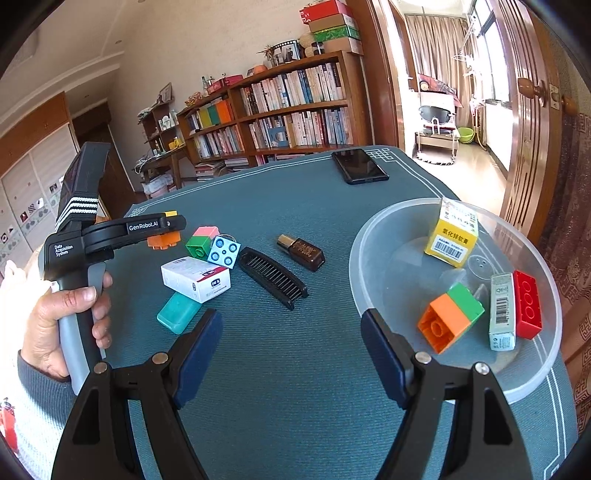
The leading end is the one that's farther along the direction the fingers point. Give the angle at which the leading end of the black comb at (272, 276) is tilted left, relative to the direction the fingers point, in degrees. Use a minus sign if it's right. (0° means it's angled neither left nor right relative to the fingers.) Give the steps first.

Ends: left (241, 250); right (303, 302)
Axis, right to left (right, down, forward): x=-0.64, y=-0.37, z=0.67
Fingers: x=-0.02, y=-0.20, z=0.98
Result: 40

